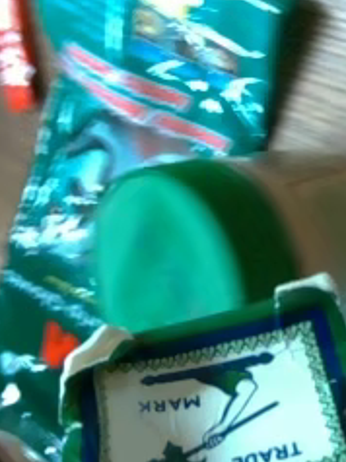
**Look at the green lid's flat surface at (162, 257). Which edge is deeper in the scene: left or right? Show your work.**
Normal (right, down, forward): (-0.77, 0.18, -0.62)
Result: The left edge.

